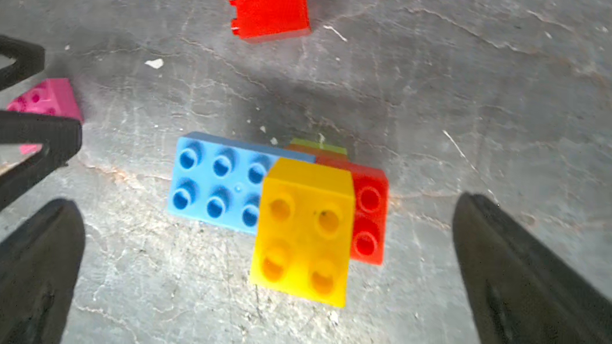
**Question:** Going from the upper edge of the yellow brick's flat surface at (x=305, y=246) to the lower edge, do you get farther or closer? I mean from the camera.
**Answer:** farther

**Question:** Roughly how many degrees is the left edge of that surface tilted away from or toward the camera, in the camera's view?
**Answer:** away from the camera by 7°

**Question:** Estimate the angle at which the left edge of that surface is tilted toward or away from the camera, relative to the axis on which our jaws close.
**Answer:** away from the camera by 12°

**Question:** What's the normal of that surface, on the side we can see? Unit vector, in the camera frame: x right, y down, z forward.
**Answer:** (-0.11, 0.12, -0.99)

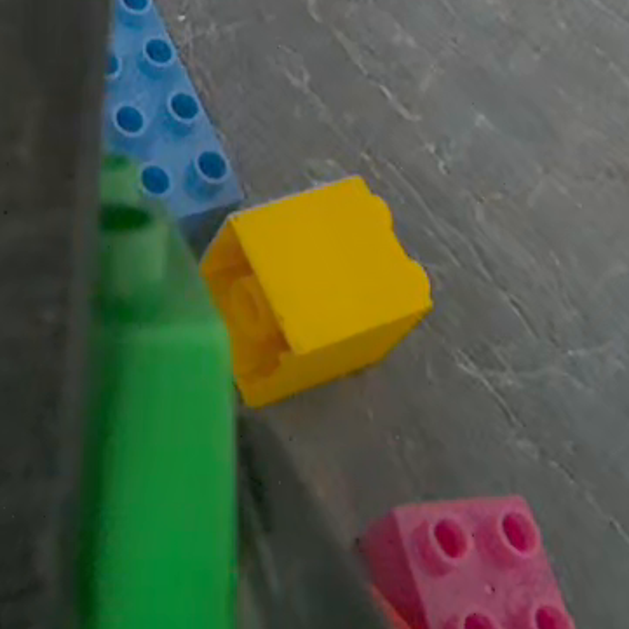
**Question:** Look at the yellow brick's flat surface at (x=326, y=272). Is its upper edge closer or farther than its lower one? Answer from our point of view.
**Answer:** farther

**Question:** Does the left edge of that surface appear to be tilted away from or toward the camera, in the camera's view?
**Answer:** toward the camera

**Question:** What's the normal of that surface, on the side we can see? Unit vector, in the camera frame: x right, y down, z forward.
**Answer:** (0.38, -0.40, -0.83)

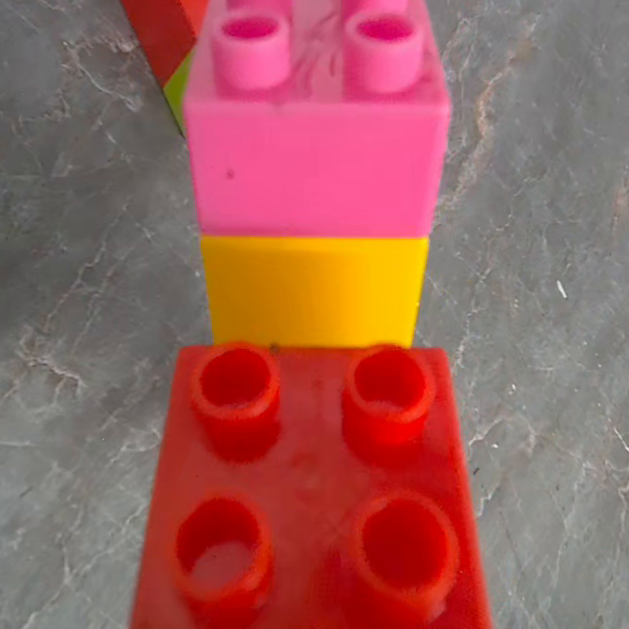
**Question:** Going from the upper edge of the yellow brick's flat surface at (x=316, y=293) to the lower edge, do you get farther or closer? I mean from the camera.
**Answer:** farther

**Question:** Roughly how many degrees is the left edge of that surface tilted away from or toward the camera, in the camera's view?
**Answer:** toward the camera by 4°

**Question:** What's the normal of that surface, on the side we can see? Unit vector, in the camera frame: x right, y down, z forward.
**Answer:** (0.05, 0.70, -0.71)

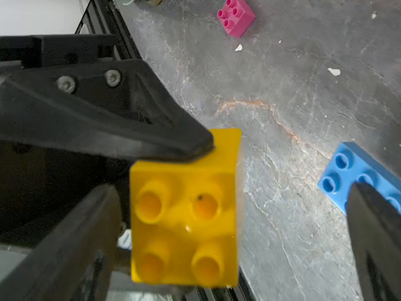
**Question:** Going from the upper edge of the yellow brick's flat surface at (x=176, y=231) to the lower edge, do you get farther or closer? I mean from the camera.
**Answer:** farther

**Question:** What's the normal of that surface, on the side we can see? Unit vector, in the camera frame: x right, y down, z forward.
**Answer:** (-0.21, 0.36, -0.91)

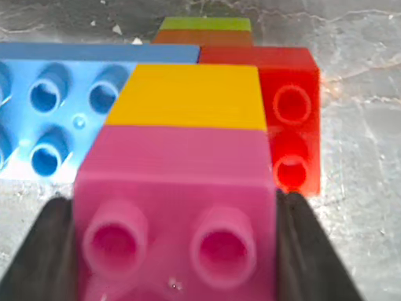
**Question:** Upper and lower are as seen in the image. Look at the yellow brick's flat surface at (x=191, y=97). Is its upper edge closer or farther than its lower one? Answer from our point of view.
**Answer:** farther

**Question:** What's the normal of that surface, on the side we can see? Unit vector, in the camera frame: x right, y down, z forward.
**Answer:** (0.01, -0.91, -0.42)

